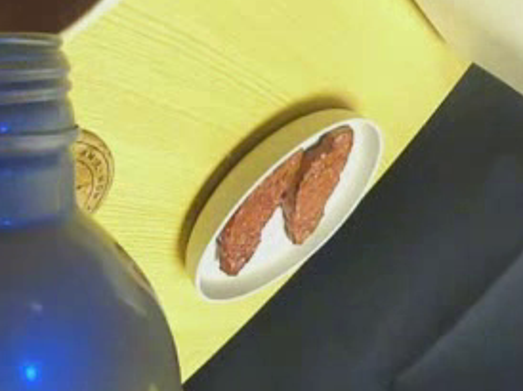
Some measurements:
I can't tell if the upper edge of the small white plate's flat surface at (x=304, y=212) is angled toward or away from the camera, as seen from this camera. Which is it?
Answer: toward
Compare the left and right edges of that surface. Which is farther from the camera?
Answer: right
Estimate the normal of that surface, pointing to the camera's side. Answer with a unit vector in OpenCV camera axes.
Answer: x=0.68, y=0.60, z=-0.43
